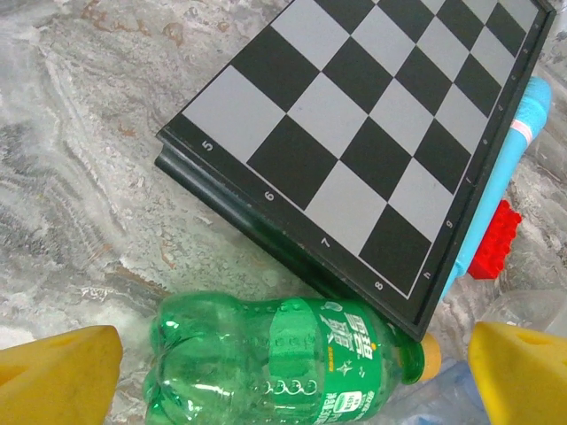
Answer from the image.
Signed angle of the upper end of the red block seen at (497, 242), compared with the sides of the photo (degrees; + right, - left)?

23

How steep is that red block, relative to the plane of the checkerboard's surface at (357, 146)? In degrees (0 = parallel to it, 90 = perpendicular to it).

4°

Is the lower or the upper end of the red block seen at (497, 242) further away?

upper

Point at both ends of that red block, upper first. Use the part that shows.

(514, 203) and (481, 281)

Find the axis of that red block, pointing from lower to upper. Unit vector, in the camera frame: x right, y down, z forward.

[0.55, -0.77, 0.33]

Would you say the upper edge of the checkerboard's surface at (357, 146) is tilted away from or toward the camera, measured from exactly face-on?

away

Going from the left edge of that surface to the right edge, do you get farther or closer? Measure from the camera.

farther

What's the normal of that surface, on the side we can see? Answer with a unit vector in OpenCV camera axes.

[0.37, -0.20, -0.91]

